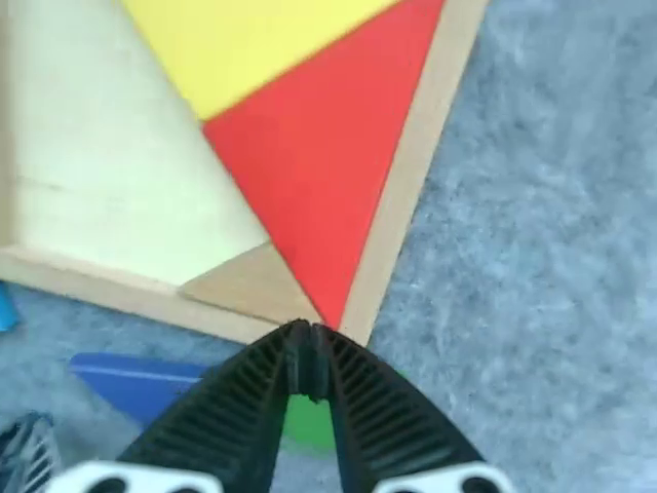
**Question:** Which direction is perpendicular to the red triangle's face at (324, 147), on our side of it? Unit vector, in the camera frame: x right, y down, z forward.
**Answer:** (-0.08, 0.39, -0.92)

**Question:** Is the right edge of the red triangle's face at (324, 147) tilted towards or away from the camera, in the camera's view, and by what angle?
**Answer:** towards the camera by 5°

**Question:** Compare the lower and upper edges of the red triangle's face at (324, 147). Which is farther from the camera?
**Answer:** the lower edge

